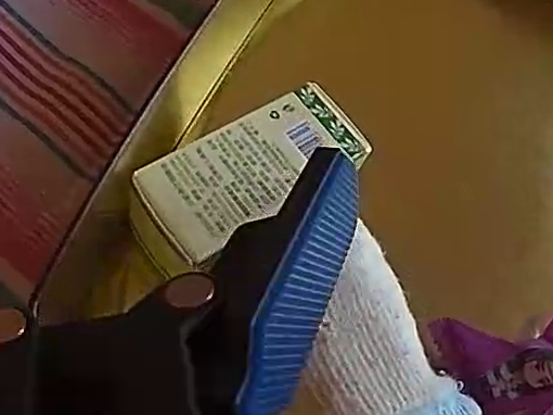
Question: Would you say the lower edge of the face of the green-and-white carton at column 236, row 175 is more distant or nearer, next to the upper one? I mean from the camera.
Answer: Nearer

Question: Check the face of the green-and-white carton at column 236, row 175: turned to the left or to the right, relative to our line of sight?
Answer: To the right

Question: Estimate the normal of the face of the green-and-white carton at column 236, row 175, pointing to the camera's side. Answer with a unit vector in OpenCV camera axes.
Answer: [0.22, -0.44, -0.87]

